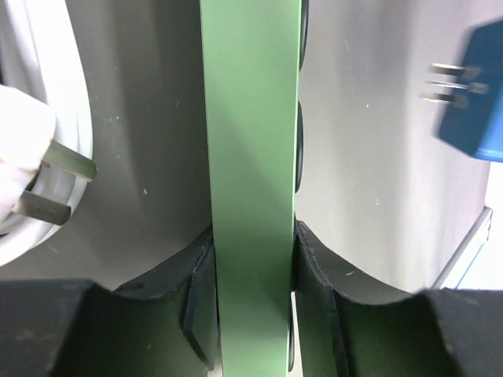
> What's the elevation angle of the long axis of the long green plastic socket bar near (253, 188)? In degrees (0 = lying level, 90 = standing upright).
0°
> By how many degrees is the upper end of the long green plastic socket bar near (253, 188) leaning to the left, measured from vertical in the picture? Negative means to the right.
0
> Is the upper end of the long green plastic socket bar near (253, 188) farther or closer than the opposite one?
closer
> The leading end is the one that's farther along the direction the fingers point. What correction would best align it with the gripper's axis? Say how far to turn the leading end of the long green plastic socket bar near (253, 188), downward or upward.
turn it 60° downward
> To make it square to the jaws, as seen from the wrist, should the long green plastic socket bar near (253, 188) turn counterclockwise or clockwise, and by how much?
turn it 1° counterclockwise
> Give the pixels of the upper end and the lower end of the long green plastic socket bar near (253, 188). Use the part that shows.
(254, 0) and (253, 376)
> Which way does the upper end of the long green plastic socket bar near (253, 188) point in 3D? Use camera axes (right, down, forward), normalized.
[0.00, -0.94, -0.33]
